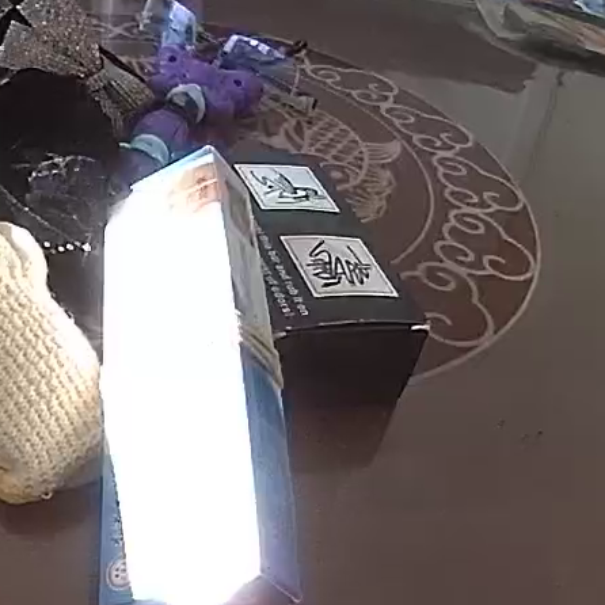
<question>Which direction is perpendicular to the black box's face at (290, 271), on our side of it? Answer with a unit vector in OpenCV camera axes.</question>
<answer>[0.24, -0.77, -0.58]</answer>
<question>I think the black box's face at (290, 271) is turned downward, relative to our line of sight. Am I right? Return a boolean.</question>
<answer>False</answer>
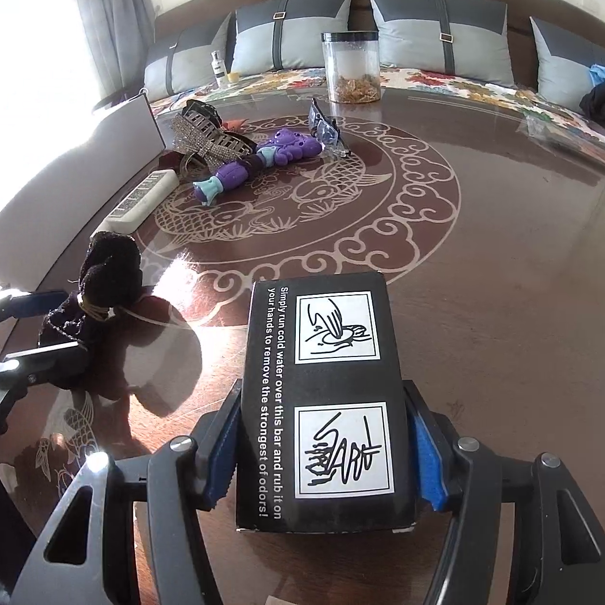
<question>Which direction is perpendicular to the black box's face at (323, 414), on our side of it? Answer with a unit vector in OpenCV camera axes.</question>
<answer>[-0.12, -0.59, -0.80]</answer>
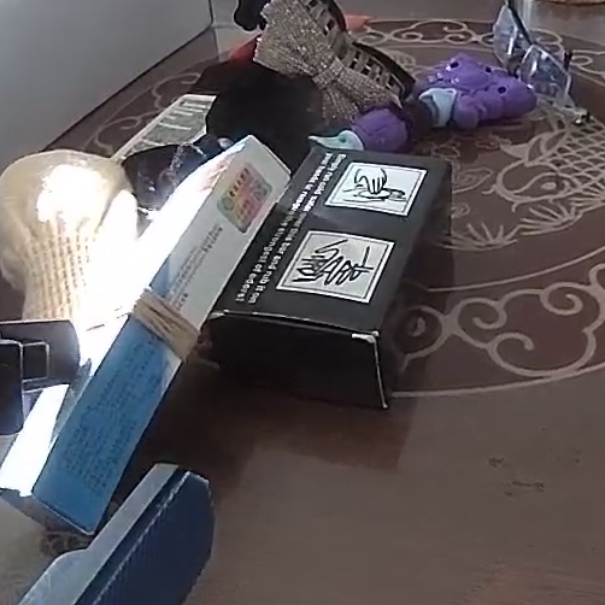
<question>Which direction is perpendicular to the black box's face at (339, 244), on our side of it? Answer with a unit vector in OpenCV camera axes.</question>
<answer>[-0.13, -0.74, -0.66]</answer>
